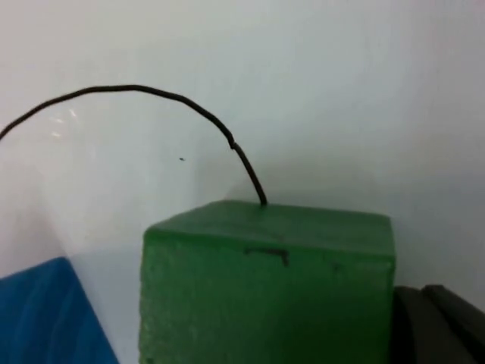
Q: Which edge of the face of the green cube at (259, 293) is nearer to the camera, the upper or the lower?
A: Upper.
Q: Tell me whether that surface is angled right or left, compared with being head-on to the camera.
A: Left.
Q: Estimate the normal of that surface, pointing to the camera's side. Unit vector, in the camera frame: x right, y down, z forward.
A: (-0.24, 0.08, -0.97)
